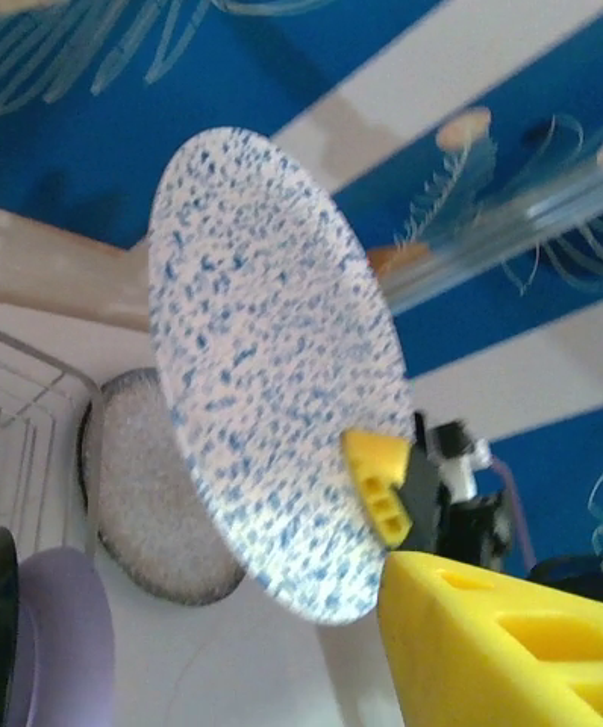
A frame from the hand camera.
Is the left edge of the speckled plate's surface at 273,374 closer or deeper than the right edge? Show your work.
Normal (right, down, forward): [0.86, -0.24, -0.45]
Result: Closer.
